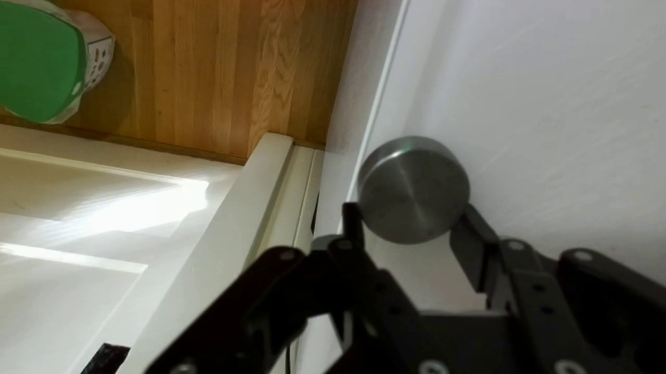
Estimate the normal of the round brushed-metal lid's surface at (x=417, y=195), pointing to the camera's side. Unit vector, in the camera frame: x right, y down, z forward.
x=-0.04, y=0.39, z=-0.92
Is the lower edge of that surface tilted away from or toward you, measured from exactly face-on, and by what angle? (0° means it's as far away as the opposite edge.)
24 deg away from me.
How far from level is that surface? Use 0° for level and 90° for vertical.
3 deg.
